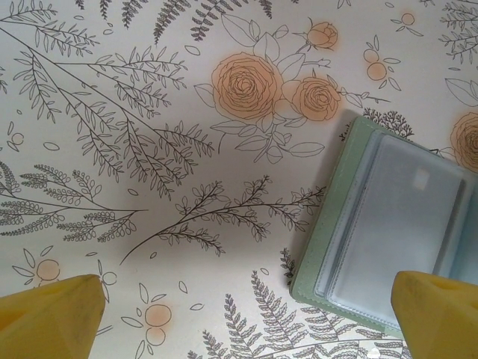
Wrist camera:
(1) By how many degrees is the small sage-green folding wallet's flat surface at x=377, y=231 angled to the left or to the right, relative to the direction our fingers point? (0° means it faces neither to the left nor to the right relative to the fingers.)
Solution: To the right by 2 deg.
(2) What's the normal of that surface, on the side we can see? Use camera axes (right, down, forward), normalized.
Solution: [0.02, -0.02, -1.00]
